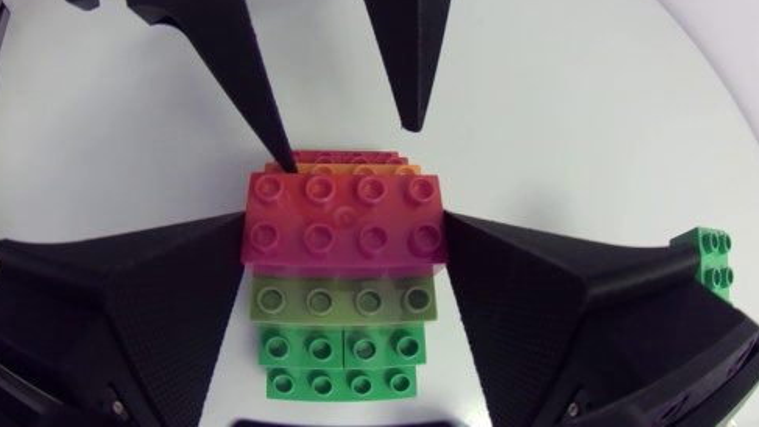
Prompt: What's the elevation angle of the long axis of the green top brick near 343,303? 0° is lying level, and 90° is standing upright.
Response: 2°.

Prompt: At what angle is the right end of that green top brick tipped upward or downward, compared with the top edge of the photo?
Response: 0°.

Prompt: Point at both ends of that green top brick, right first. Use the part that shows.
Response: 434,299 and 252,299

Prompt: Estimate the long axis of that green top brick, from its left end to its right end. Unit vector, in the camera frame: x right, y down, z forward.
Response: [0.99, 0.00, 0.13]

